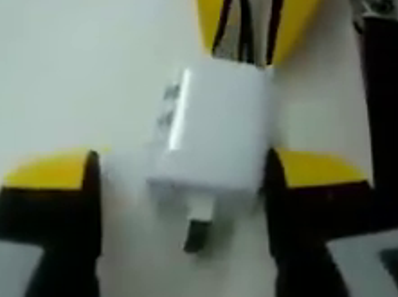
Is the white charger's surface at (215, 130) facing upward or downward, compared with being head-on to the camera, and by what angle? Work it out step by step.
Normal (right, down, forward): x=0.13, y=-0.41, z=-0.90
Result: up by 27°
